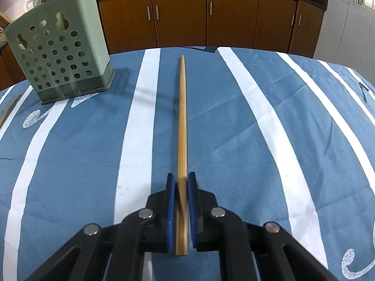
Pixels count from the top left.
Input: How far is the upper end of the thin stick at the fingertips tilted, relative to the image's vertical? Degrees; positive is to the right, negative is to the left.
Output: 0
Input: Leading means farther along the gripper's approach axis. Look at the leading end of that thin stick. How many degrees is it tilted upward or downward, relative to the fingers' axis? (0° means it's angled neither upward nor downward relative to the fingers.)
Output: 34° up
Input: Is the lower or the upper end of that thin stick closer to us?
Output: lower
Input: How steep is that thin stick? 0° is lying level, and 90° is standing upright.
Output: 1°
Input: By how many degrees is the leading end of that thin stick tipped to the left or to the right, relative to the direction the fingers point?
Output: 1° right
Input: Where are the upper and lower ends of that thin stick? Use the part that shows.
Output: (182,55) and (181,255)
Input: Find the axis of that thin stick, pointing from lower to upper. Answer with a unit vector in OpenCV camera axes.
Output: x=-0.02, y=-0.77, z=0.64
